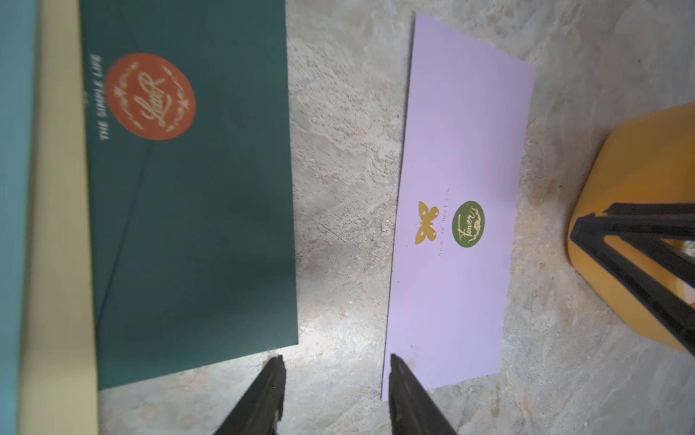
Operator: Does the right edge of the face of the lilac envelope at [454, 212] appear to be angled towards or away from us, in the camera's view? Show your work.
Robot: Normal (right, down, forward): [0.40, 0.09, -0.91]
Result: Away.
